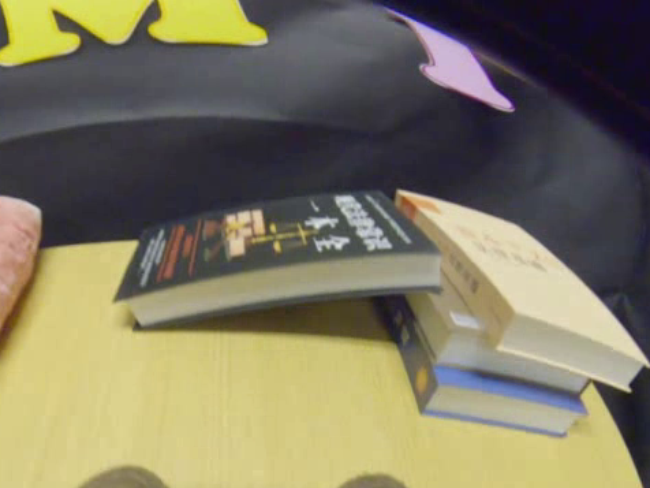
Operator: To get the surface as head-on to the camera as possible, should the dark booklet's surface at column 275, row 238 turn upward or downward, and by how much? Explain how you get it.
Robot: Normal (right, down, forward): (-0.16, -0.87, -0.46)
Result: turn it downward by 64°
